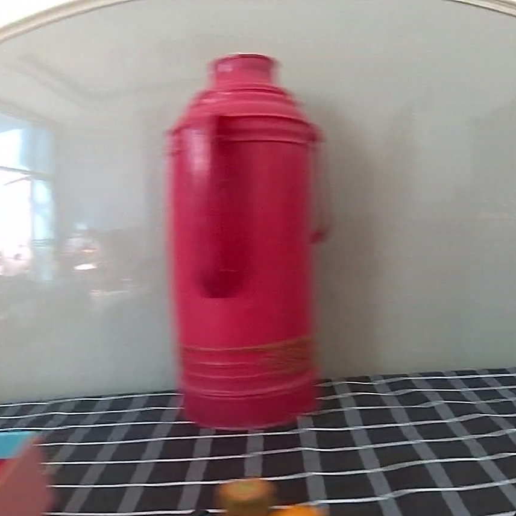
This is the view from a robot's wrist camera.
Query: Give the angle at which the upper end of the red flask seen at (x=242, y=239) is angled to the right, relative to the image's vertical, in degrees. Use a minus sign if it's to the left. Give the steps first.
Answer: Ends: upper (x=244, y=54); lower (x=254, y=428)
Result: -1
